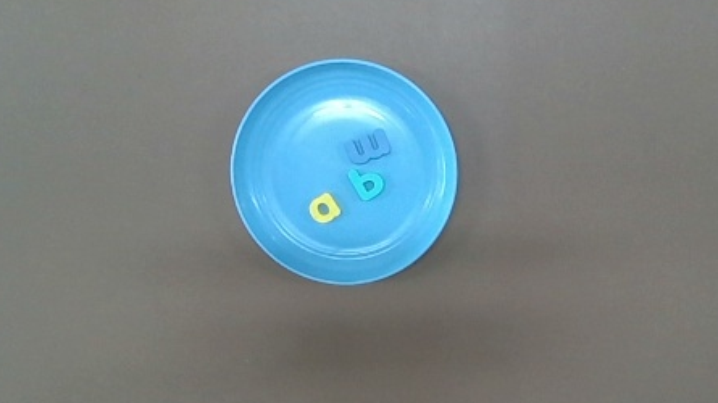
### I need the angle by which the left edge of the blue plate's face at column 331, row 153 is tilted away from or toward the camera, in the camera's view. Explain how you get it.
Normal (right, down, forward): [-0.06, 0.15, -0.99]
Result: Away by 6°.

